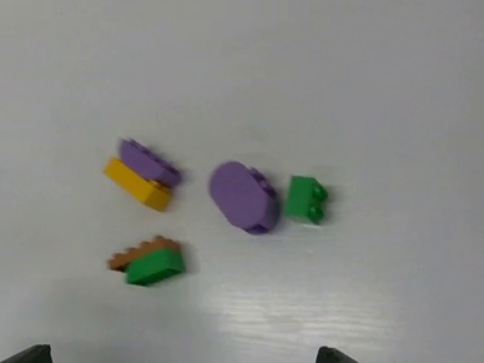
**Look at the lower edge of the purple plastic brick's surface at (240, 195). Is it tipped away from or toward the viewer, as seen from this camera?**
toward

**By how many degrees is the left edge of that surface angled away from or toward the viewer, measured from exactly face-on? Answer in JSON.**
{"direction": "away", "degrees": 25}

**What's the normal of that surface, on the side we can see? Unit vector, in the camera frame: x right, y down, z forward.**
(-0.41, -0.28, -0.87)

